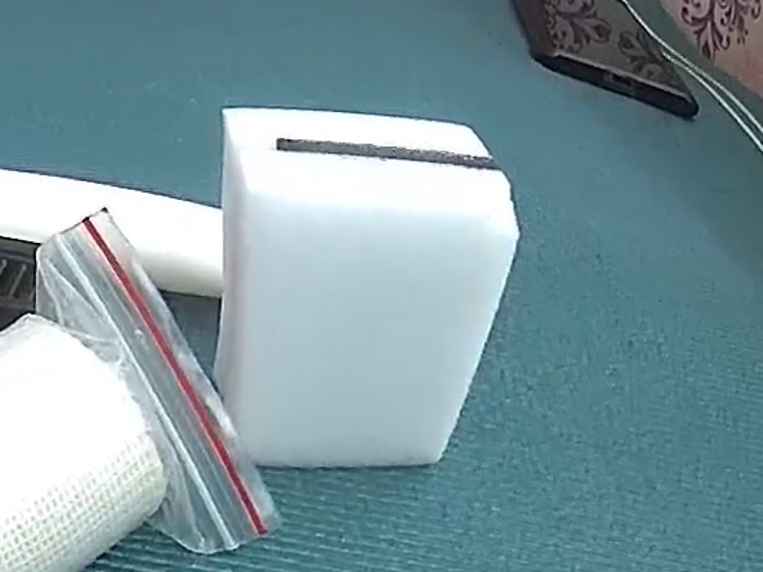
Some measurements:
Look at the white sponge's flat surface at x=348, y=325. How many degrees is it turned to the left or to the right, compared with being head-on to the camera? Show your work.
Normal (right, down, forward): x=0.22, y=0.57, z=-0.79
Result: right by 13 degrees
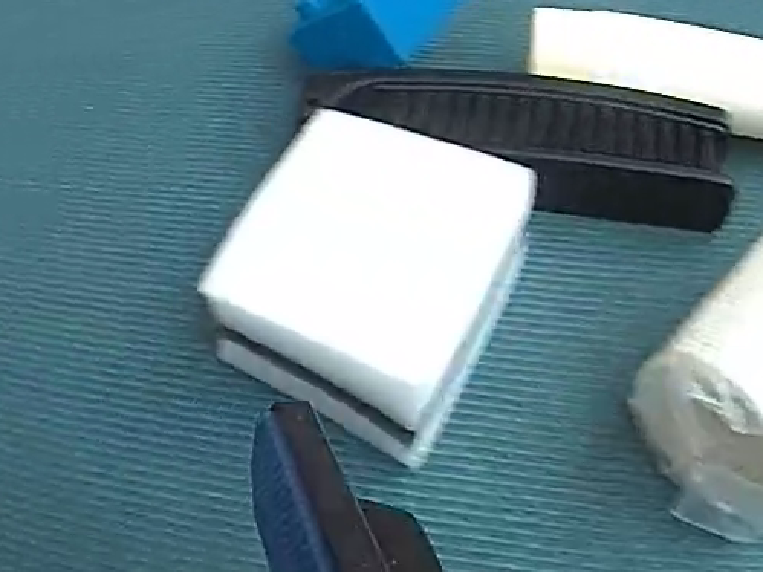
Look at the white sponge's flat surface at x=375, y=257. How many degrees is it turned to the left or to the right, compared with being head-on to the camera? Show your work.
Normal (right, down, forward): x=-0.05, y=-0.58, z=-0.81
Result: left by 4 degrees
